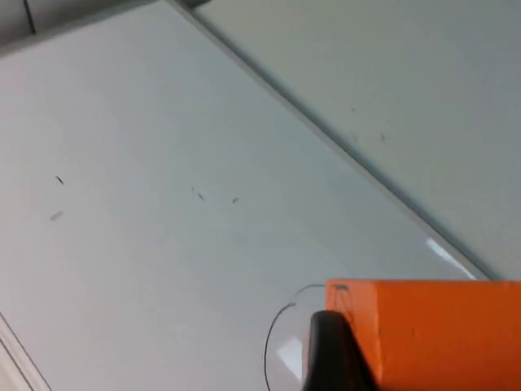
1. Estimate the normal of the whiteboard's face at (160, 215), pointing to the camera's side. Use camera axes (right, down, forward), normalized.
[0.14, -0.58, -0.80]
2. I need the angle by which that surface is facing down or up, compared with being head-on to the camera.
33 degrees up
